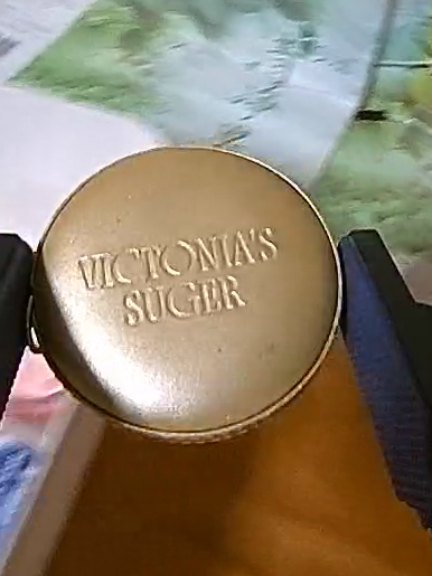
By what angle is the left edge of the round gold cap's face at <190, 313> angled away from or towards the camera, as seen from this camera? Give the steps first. Normal (right, down, forward): [0.03, -0.22, -0.98]
Result: 0°
